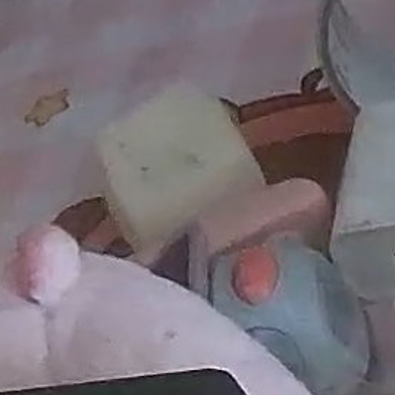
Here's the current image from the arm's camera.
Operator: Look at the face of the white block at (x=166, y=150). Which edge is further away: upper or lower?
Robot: Upper.
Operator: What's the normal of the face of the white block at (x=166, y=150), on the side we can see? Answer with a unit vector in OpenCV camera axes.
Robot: (-0.41, -0.69, -0.60)
